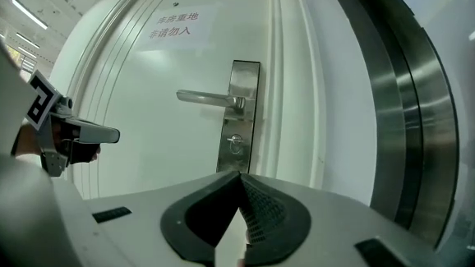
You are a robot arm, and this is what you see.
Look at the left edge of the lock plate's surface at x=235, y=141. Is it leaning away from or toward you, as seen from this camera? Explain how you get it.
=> Normal (right, down, forward): [-0.14, -0.08, -0.99]
Result: Away.
